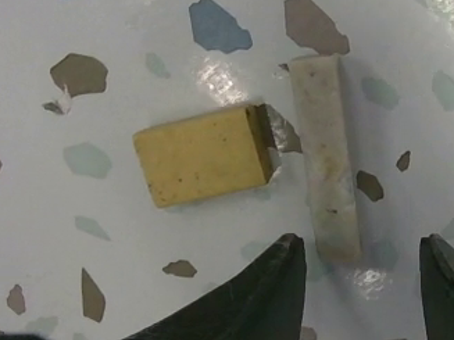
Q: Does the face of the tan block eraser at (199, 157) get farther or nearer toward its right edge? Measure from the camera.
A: nearer
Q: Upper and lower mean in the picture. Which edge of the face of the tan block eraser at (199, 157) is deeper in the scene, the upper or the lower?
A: the lower edge
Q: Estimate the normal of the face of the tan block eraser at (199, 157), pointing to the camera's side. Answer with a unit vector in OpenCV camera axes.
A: x=-0.26, y=0.23, z=-0.94
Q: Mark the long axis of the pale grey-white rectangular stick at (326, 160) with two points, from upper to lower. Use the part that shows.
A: (310, 56) and (342, 262)
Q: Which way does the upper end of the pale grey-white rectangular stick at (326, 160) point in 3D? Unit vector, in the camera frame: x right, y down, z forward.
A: x=-0.19, y=-0.96, z=-0.22
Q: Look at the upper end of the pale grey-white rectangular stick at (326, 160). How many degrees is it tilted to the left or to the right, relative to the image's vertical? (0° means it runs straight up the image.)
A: 9° to the left
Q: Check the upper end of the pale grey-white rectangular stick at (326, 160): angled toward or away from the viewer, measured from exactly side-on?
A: toward the viewer
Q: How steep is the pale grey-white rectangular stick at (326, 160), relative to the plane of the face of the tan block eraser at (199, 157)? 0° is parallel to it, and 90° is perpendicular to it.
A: 2°
